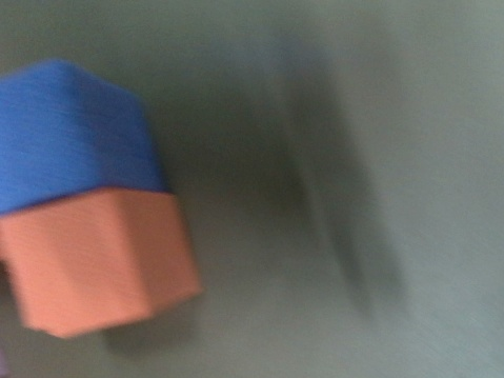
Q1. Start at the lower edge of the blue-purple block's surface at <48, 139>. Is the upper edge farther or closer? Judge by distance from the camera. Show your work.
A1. Normal (right, down, forward): [-0.26, -0.07, -0.96]
Result: Farther

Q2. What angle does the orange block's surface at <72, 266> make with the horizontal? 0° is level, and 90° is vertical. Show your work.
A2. Normal (right, down, forward): [-0.26, -0.07, -0.96]
Up: [-0.26, -0.06, -0.96]
Result: 1 degree

